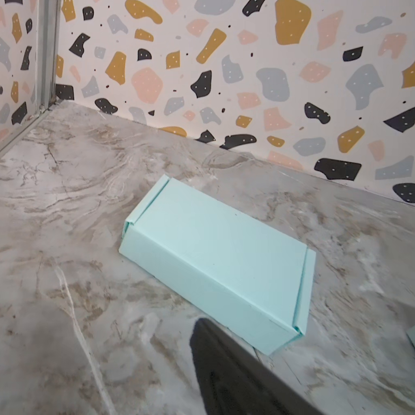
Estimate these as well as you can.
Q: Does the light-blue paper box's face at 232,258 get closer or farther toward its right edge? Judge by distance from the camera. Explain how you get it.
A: Normal (right, down, forward): (0.39, -0.70, -0.60)
Result: farther
